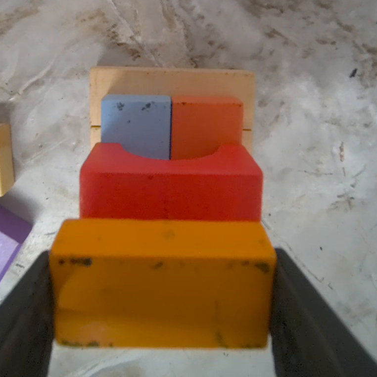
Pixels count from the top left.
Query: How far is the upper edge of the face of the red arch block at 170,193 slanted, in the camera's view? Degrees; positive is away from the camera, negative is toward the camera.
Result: -23
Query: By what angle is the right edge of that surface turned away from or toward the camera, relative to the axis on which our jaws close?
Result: 0°.
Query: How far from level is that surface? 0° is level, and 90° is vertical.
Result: 2°.
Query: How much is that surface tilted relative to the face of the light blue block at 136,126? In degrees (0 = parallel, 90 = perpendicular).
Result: 1°.
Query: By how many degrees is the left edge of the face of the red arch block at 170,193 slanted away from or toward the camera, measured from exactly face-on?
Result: Toward by 2°.
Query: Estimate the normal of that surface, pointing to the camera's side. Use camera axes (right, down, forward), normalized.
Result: [0.08, 0.38, -0.92]
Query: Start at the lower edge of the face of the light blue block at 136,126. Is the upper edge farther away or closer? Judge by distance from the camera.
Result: Closer.
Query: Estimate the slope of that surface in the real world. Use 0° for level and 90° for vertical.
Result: 3°.
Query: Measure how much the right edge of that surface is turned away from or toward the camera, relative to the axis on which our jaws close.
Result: Toward by 1°.
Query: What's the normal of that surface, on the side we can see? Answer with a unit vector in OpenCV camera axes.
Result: [0.06, 0.37, -0.93]
